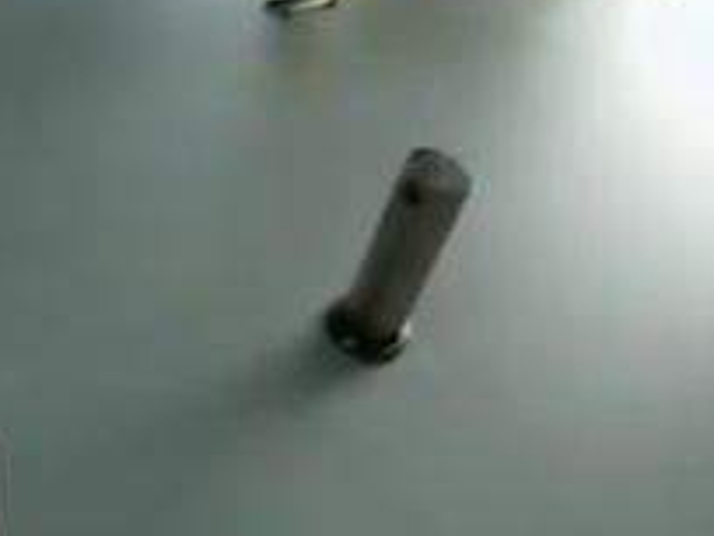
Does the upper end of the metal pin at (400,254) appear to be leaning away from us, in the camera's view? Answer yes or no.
No
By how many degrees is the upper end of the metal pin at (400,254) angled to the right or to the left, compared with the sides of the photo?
24° right
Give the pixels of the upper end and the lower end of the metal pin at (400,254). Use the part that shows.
(445,153) and (354,354)
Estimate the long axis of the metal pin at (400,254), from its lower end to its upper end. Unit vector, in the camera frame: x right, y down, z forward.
[0.28, -0.70, -0.66]
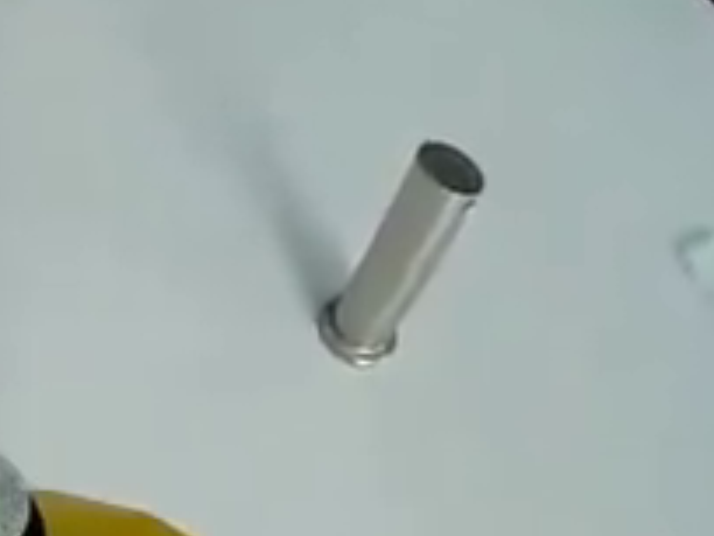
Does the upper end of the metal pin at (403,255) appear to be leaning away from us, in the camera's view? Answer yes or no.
No
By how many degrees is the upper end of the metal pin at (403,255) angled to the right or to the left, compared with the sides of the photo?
30° right
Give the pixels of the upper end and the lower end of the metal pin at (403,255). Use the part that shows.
(458,150) and (341,357)
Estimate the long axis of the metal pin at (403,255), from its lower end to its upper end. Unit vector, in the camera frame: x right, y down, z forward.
[0.39, -0.68, -0.63]
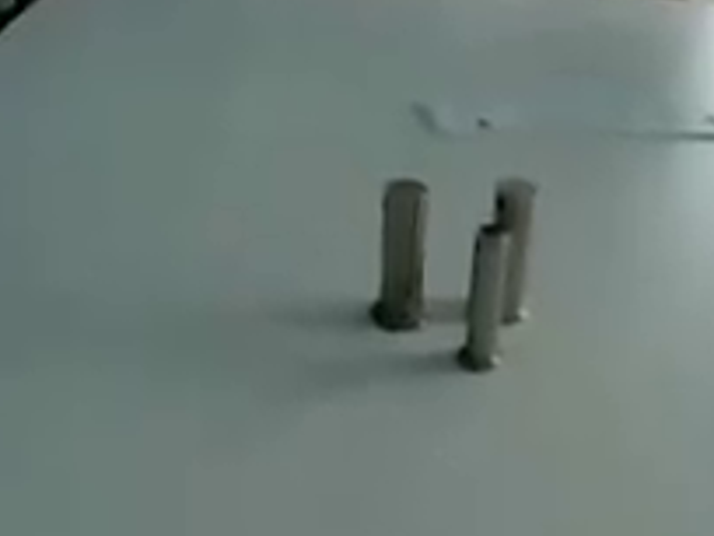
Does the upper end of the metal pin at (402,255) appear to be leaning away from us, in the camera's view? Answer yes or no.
No
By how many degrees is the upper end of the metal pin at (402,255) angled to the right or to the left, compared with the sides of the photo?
2° right
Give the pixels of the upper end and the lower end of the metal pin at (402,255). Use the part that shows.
(406,179) and (400,331)
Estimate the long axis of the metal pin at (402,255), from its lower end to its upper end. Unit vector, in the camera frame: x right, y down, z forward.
[0.00, -0.86, -0.51]
